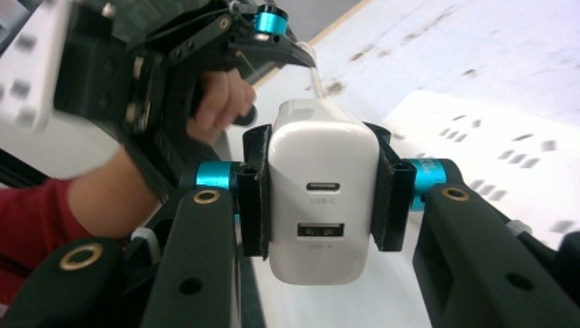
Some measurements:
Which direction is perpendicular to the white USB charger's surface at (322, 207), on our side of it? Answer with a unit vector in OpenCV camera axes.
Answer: x=-0.01, y=0.30, z=-0.95
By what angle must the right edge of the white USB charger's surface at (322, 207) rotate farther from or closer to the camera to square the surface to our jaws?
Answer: turn it farther from the camera by 1 deg
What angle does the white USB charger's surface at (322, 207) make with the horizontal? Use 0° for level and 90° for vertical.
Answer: 69 deg
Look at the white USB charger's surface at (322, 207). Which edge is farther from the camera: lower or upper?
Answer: lower
